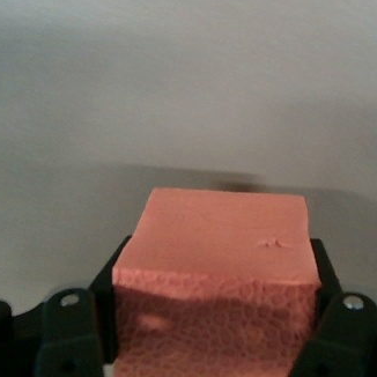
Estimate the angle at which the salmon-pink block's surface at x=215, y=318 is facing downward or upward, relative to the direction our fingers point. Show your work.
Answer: Normal (right, down, forward): x=-0.16, y=0.33, z=-0.93
Fingers: x=0.14, y=-0.27, z=0.95
Result: 4 degrees downward
